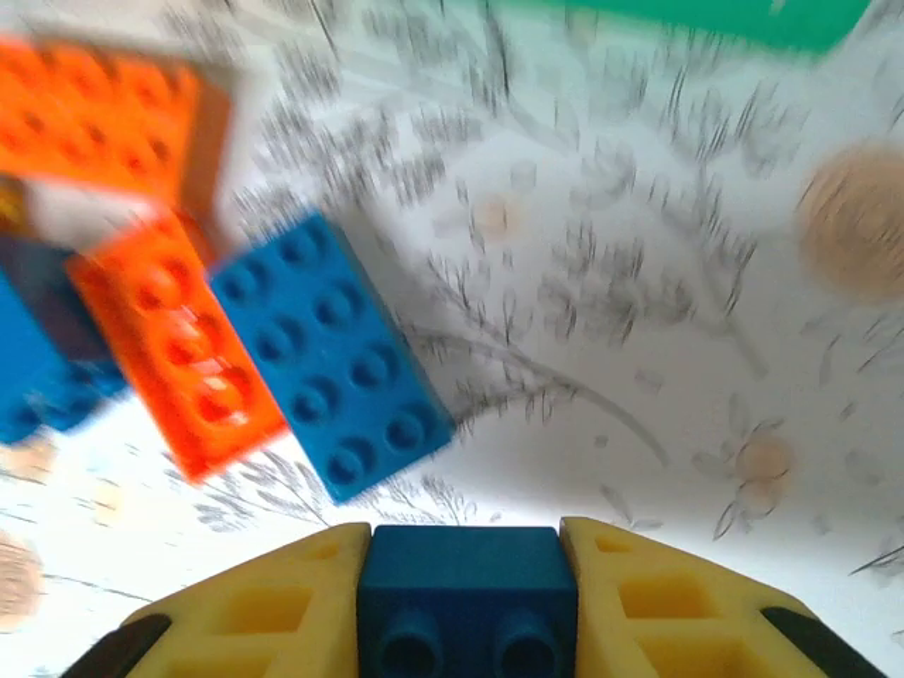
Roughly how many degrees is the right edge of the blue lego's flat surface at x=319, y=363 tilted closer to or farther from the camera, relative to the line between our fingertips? 4 deg closer to the camera
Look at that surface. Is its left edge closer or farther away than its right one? farther away
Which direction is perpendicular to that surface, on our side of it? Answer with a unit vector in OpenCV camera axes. x=-0.08, y=-0.01, z=-1.00
